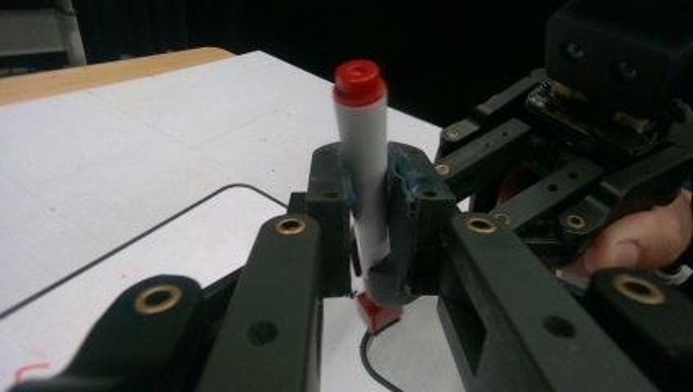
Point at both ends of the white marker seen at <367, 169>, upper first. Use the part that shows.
<357, 60> and <375, 274>
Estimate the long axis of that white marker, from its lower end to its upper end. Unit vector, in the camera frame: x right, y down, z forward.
[-0.10, -0.85, -0.52]
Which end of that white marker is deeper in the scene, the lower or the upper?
lower
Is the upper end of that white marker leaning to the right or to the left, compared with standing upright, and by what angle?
21° left
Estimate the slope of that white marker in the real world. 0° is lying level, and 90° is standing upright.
69°
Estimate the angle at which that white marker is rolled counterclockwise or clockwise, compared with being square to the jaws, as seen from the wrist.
6° CCW
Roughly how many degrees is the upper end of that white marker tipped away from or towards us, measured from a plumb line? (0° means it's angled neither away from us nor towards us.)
1° towards
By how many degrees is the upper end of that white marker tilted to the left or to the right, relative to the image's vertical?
5° left
